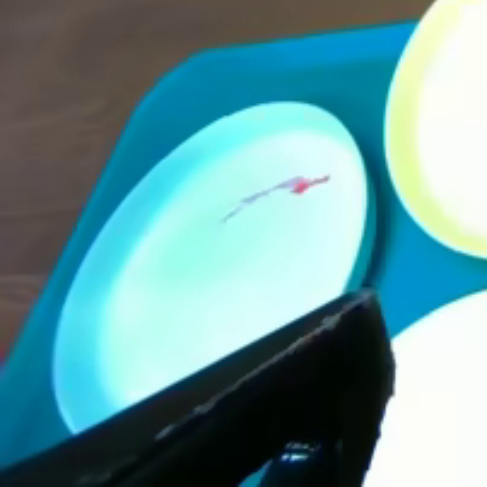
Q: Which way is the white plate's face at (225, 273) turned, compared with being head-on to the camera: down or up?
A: Up.
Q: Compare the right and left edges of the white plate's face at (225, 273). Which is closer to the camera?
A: Right.
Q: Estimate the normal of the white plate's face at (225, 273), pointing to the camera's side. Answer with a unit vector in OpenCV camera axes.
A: [-0.70, -0.34, -0.64]
